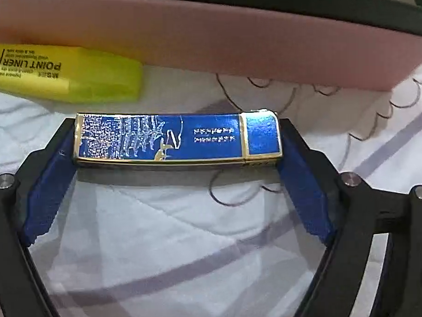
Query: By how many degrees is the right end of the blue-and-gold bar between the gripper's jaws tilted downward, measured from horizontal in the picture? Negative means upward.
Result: -2
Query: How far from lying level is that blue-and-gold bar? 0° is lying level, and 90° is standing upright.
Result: 0°
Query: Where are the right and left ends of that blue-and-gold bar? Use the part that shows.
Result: (281, 132) and (73, 141)
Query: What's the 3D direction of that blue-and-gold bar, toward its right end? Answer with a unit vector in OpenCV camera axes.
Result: [0.99, -0.06, 0.08]
